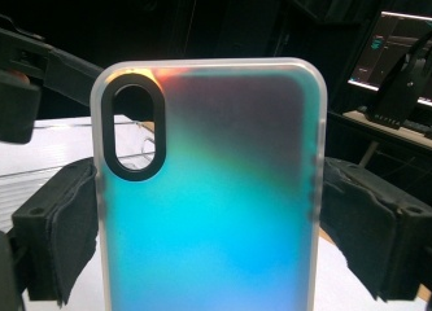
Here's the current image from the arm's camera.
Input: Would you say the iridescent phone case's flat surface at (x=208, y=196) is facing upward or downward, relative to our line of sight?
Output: down
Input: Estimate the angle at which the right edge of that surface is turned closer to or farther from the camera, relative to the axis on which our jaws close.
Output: 3° closer
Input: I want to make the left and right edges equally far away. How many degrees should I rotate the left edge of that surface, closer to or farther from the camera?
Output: turn it 3° farther from the camera
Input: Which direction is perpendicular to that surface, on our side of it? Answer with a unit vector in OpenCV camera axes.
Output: [0.07, 0.16, -0.98]
